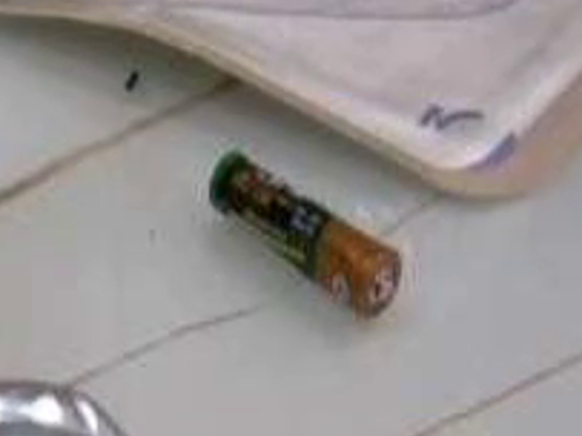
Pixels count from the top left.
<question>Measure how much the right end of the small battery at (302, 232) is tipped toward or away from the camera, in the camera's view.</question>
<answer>34° toward.</answer>
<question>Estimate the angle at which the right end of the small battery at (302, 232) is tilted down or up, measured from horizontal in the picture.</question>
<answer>36° down.</answer>
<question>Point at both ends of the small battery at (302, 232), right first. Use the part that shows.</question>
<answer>(392, 297) and (215, 170)</answer>
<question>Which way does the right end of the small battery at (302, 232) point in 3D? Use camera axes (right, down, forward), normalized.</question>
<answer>(0.71, 0.42, -0.57)</answer>
